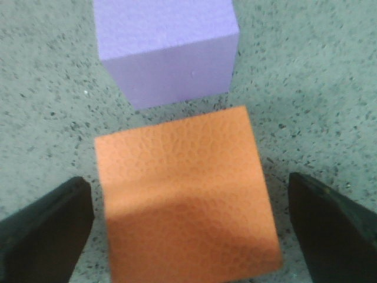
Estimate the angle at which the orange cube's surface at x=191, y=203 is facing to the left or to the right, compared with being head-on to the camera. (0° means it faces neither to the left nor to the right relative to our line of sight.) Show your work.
Normal (right, down, forward): (-0.09, -0.27, -0.96)
Result: Left by 4 degrees
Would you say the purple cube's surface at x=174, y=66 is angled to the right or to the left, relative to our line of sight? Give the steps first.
Normal (right, down, forward): (0.17, 0.95, -0.27)
Result: Right
